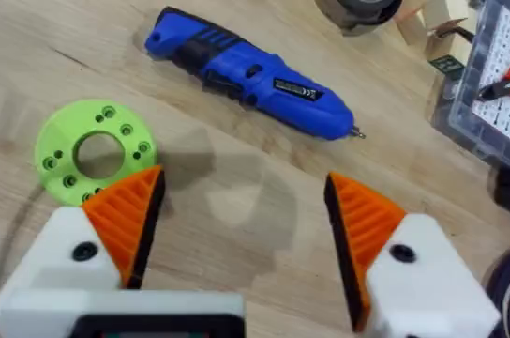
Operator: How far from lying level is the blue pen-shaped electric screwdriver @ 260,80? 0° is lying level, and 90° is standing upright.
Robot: 4 degrees
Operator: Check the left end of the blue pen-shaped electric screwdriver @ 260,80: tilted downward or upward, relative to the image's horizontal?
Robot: Up
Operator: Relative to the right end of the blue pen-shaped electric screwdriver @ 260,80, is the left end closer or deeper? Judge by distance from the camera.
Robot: Closer
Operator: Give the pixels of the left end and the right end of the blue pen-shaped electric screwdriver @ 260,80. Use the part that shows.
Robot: 154,22 and 363,137
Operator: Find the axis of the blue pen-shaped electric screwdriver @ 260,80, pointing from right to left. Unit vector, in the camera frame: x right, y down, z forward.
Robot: x=-0.86, y=-0.42, z=-0.29
